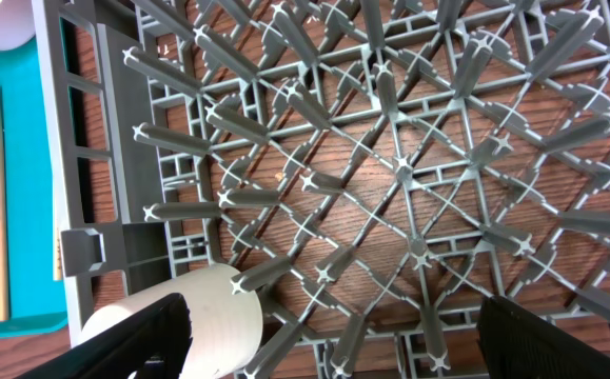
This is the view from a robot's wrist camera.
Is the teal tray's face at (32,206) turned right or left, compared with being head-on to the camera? Left
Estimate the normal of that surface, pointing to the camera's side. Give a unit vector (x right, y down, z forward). x=-0.28, y=-0.03, z=-0.96
